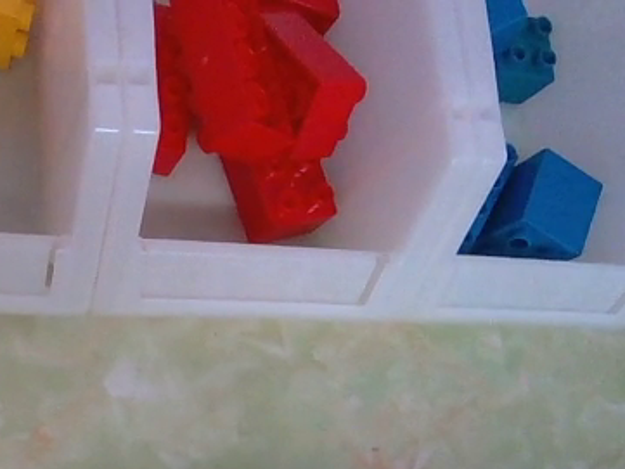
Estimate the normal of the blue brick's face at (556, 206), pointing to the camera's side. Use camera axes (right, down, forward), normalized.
x=0.52, y=-0.35, z=-0.78
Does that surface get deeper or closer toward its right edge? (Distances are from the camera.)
Deeper
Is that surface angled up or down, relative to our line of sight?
Up
